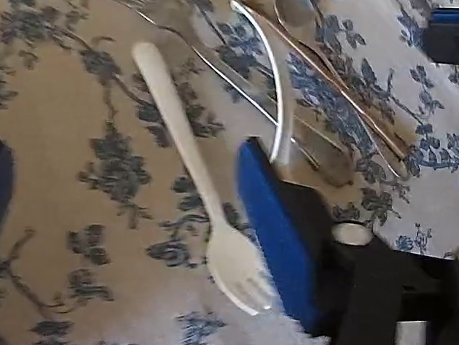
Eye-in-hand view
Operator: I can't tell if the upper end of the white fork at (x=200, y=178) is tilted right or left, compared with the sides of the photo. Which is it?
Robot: left
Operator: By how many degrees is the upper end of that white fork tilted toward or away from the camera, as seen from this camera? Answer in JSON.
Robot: {"direction": "away", "degrees": 11}
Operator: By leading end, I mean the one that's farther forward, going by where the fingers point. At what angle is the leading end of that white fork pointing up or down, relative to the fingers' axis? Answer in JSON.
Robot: {"direction": "up", "degrees": 42}
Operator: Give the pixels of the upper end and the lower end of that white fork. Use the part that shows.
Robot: (x=143, y=41) and (x=256, y=314)
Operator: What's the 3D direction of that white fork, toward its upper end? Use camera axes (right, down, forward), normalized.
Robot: [-0.40, -0.90, 0.15]
